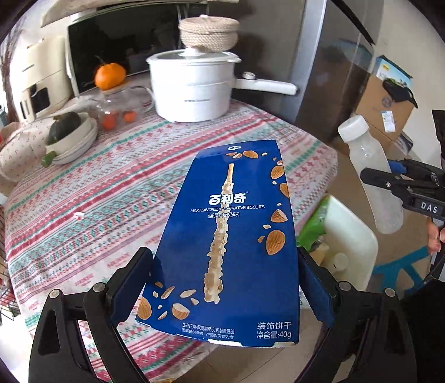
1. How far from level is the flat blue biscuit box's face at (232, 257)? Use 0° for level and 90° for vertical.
19°
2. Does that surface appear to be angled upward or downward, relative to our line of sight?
upward
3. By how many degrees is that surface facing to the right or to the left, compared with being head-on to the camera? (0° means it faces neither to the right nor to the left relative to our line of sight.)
to the left by 12°
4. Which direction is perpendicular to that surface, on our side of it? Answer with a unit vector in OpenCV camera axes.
[-0.22, -0.72, -0.65]
